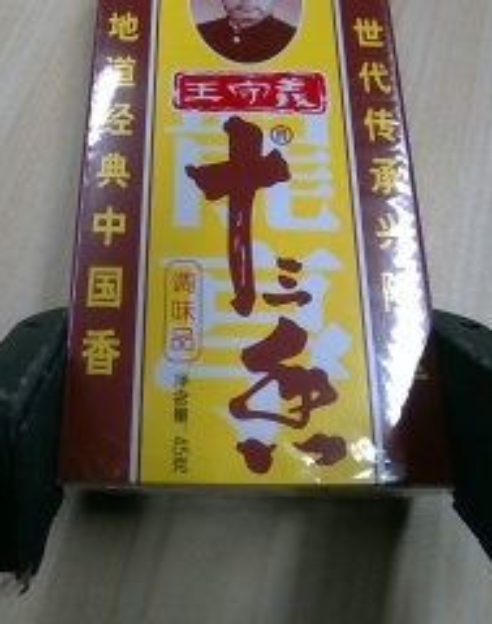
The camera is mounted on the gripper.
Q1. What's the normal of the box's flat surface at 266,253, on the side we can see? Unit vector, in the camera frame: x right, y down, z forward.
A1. (0.08, -0.29, -0.95)

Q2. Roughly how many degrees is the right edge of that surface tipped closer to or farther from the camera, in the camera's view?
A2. 7 degrees farther

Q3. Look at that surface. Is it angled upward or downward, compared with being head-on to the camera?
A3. up

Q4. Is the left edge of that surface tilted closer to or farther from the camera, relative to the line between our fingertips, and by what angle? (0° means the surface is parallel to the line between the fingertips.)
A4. 0 degrees

